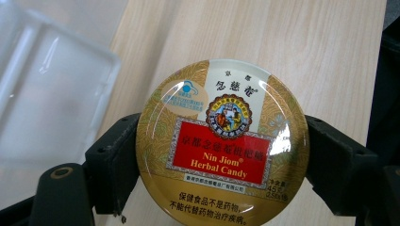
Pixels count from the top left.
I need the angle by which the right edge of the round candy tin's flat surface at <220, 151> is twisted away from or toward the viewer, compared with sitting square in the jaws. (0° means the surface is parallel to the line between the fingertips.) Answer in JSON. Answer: {"direction": "toward", "degrees": 1}
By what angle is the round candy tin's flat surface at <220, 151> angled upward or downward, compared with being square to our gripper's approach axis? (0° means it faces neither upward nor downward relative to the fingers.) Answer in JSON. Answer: {"direction": "up", "degrees": 20}
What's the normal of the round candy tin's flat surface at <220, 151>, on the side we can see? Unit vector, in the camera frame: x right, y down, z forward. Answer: x=-0.02, y=-0.04, z=-1.00
